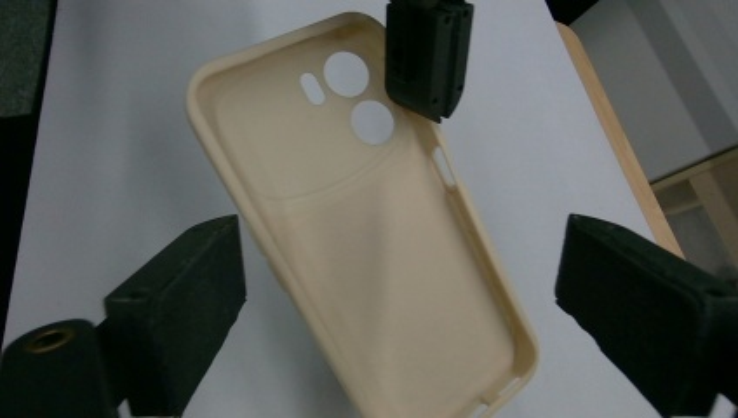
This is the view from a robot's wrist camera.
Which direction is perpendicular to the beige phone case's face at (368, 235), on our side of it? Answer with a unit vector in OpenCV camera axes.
(0.36, -0.05, -0.93)
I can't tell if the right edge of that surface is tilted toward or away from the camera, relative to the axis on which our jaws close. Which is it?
away
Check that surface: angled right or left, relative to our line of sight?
right
